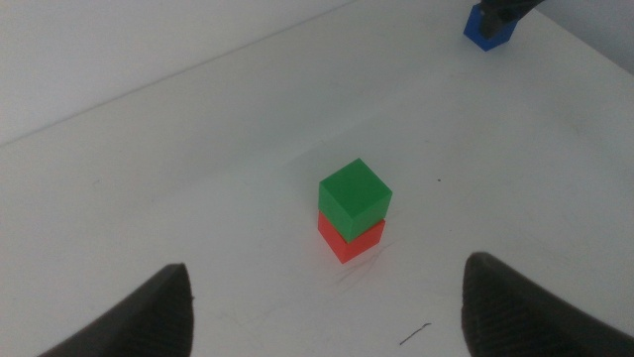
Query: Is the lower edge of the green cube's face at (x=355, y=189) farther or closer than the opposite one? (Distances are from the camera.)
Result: Closer.
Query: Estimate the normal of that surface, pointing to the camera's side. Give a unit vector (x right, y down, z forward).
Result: x=0.00, y=-0.42, z=-0.91
